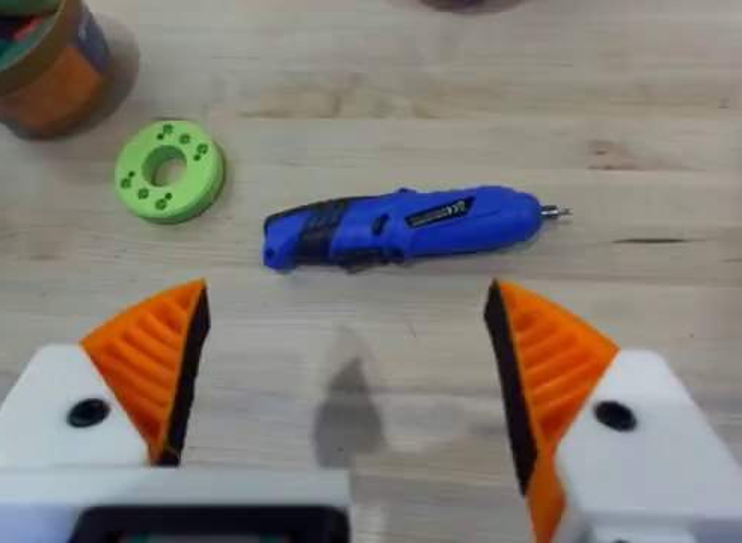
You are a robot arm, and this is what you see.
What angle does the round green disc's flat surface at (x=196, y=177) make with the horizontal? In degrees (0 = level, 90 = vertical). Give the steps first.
Normal (right, down, forward): x=-0.06, y=-0.29, z=-0.96
Up: x=-0.06, y=-0.28, z=-0.96
Result: 0 deg.

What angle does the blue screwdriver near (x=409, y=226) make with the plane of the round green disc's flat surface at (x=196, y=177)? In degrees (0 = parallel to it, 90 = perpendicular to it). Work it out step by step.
Ends: right (x=569, y=212); left (x=261, y=240)
Axis, left to right (right, down, forward): x=0.99, y=-0.08, z=-0.08
Other normal: x=-0.06, y=-0.29, z=-0.96
Result: 2 deg.

